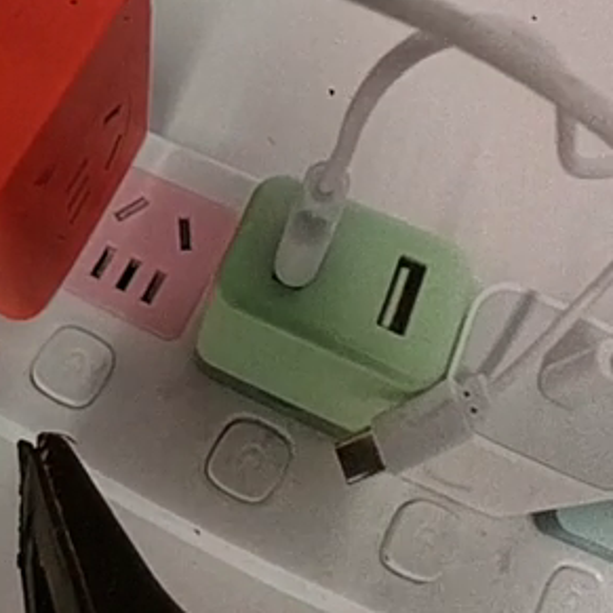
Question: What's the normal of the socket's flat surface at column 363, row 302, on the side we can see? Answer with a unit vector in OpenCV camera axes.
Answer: [0.18, -0.36, -0.92]

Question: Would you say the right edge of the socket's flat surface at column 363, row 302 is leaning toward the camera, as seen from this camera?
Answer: No

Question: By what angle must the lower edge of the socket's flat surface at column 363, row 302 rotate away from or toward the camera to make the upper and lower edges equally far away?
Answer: Turn it 22 degrees away from the camera

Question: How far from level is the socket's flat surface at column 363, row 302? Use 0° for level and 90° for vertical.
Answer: 3 degrees

